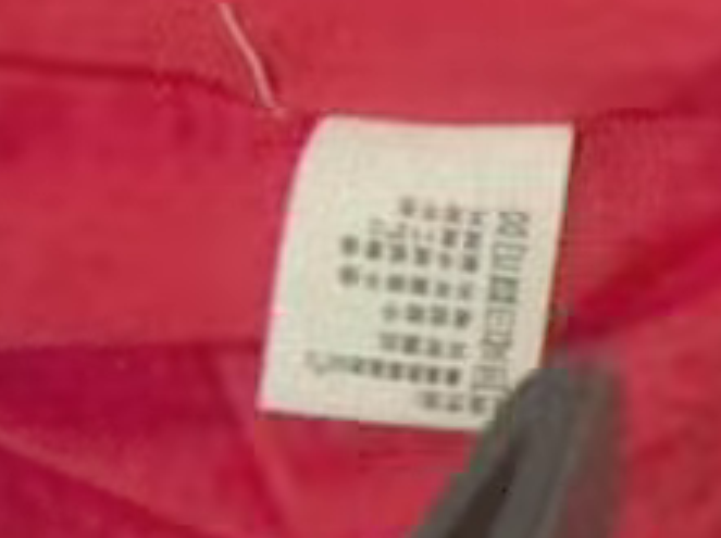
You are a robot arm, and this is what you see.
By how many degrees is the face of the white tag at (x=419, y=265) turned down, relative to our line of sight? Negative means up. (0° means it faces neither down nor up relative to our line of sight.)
-15
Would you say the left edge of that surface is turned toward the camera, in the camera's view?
Nope.
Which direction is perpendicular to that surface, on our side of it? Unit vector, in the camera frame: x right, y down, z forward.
[-0.28, -0.24, -0.93]
